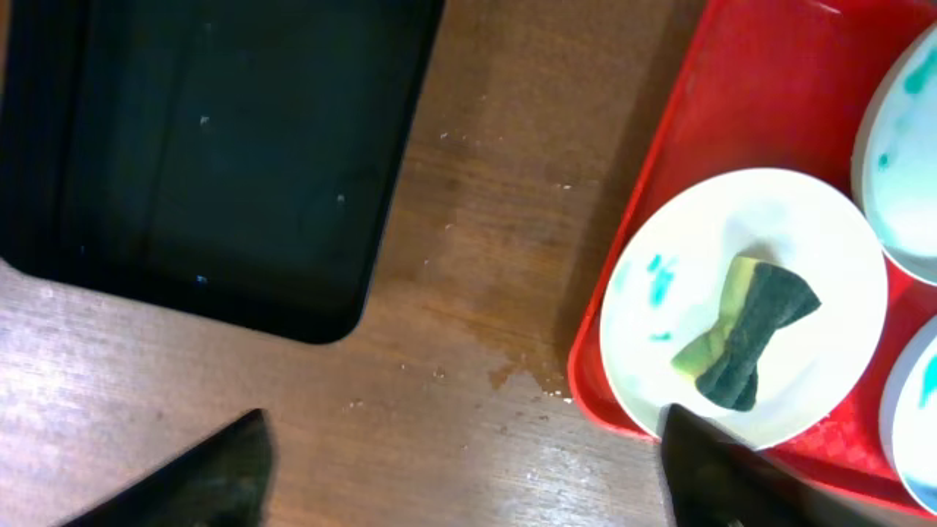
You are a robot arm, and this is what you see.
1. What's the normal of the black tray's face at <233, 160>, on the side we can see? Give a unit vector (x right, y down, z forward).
[0.09, 0.19, -0.98]
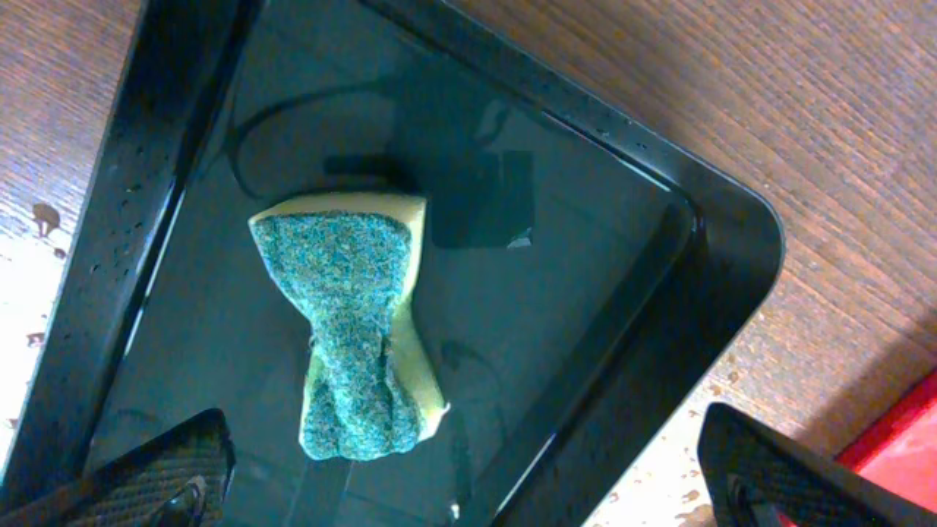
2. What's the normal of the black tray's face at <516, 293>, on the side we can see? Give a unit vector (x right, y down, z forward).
[0.07, 0.34, -0.94]
